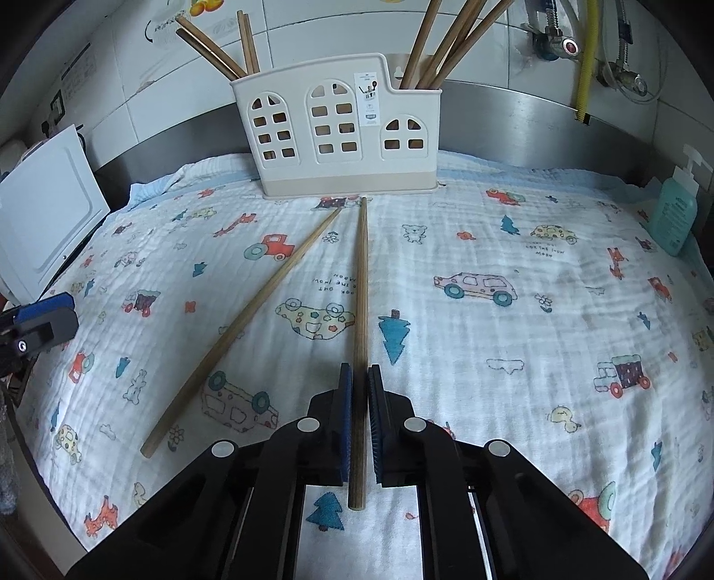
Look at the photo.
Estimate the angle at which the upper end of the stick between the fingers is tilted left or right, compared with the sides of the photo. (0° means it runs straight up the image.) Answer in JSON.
{"direction": "right", "degrees": 1}
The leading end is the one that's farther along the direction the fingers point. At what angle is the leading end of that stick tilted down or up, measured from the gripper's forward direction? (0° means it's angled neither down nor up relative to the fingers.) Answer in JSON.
{"direction": "up", "degrees": 33}
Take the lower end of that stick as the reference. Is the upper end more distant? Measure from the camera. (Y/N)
Y
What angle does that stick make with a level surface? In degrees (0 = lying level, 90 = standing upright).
2 deg
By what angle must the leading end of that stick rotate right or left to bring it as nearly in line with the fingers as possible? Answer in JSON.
{"turn": "left", "degrees": 2}
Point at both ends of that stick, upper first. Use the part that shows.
(363, 197) and (356, 510)
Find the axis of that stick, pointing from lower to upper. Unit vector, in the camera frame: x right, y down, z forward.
(0.03, -0.70, 0.71)
